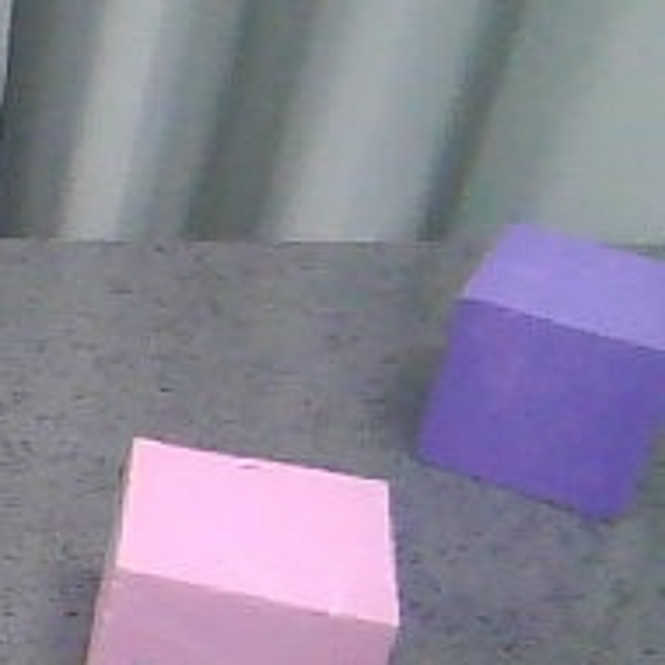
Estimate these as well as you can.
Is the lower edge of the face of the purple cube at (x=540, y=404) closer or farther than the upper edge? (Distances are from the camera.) farther
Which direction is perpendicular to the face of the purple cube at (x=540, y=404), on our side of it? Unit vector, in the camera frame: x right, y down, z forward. x=-0.29, y=0.41, z=-0.86
